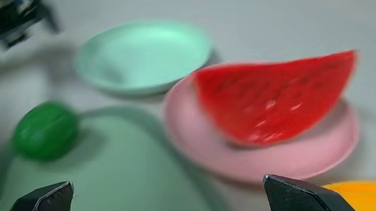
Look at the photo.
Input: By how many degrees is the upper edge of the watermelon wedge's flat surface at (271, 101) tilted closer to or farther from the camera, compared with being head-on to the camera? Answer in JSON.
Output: {"direction": "closer", "degrees": 12}
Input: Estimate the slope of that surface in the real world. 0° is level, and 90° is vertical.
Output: 64°
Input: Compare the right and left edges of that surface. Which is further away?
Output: right
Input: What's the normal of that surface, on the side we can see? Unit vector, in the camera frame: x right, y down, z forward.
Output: (0.18, 0.18, -0.97)
